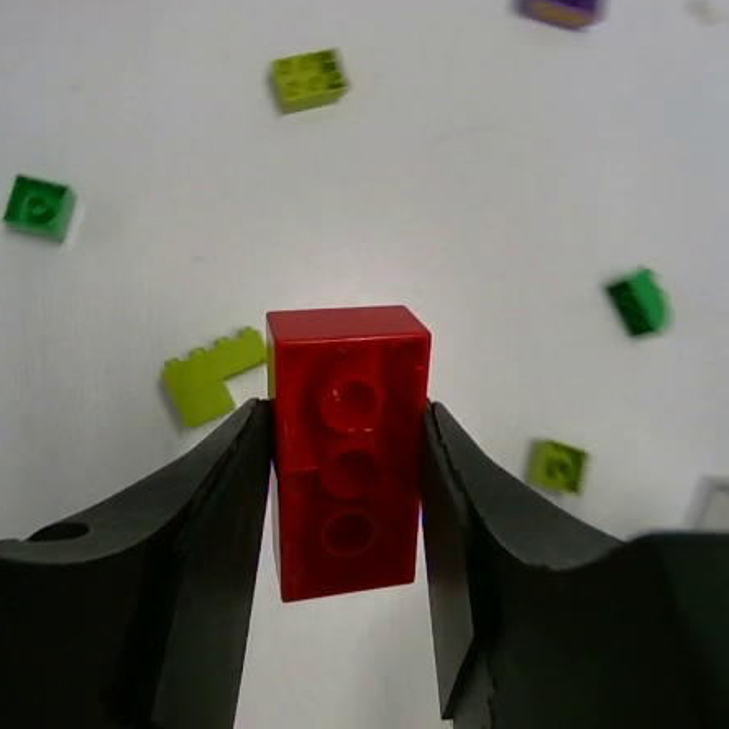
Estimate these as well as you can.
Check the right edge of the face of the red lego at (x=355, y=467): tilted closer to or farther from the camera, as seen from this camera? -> farther
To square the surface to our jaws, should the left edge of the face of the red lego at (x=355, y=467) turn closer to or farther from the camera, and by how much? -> turn it 9° farther from the camera
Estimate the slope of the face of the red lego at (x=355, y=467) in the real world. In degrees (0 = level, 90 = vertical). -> 28°
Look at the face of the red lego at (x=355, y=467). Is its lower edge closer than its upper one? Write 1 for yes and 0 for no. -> 0
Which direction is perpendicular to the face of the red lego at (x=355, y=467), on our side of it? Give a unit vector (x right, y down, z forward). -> [0.15, 0.36, -0.92]
